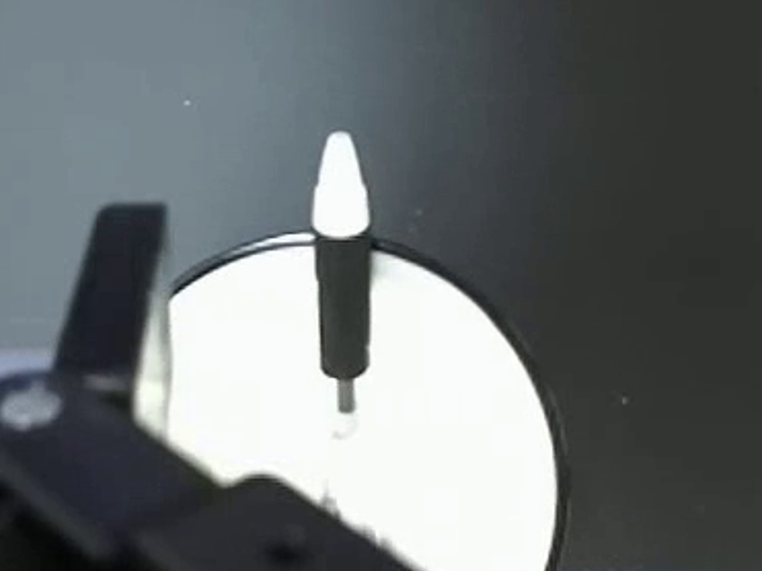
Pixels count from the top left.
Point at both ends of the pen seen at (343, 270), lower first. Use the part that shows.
(344, 411) and (341, 132)
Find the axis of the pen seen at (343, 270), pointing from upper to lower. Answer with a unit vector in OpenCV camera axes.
x=0.00, y=0.91, z=0.41
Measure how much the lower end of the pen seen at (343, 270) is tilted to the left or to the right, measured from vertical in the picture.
1° right.
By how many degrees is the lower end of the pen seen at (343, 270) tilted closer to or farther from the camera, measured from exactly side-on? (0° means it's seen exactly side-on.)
24° farther.
